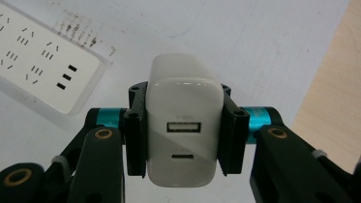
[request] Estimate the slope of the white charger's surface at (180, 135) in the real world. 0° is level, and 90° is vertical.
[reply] 26°
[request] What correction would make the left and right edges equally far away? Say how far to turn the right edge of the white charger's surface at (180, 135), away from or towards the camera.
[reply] Turn it 8° towards the camera
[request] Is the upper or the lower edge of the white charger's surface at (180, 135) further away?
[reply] Lower
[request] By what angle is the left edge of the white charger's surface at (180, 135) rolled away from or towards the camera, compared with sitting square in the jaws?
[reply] 0°
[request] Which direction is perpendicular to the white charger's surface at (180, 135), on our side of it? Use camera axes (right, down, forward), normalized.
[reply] (0.12, 0.36, -0.92)
